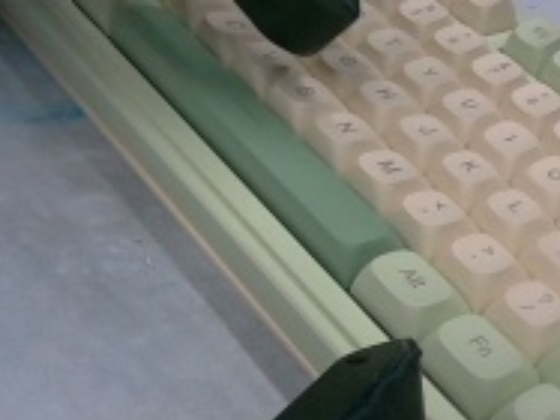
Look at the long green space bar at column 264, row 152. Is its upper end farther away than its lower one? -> yes
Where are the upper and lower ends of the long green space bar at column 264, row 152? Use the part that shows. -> column 119, row 2 and column 377, row 269
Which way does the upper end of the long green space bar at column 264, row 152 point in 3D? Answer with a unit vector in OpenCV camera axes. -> (-0.46, -0.54, 0.70)
